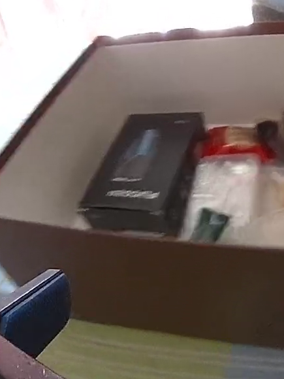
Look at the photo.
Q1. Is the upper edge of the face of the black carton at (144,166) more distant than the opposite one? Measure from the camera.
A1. yes

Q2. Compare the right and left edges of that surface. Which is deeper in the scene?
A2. the left edge

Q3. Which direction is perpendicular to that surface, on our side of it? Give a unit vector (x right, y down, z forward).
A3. [-0.29, -0.69, -0.66]

